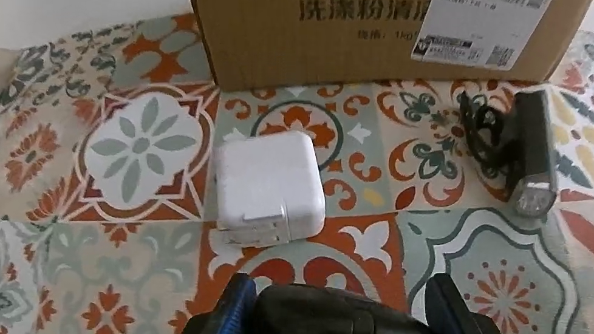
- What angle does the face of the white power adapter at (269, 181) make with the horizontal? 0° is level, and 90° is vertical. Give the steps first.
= Normal (right, down, forward): x=-0.04, y=-0.56, z=-0.83
Up: x=-0.05, y=-0.57, z=-0.82
Result: 1 deg
